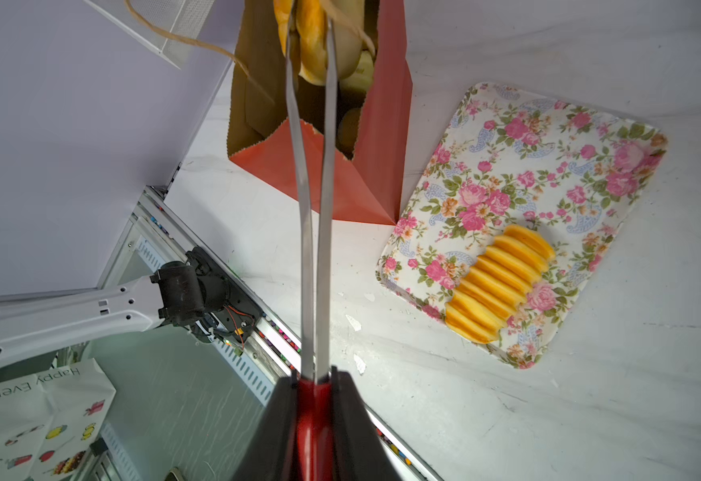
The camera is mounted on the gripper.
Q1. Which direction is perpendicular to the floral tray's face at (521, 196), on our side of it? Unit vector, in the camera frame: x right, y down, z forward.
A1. [-0.25, -0.07, -0.97]

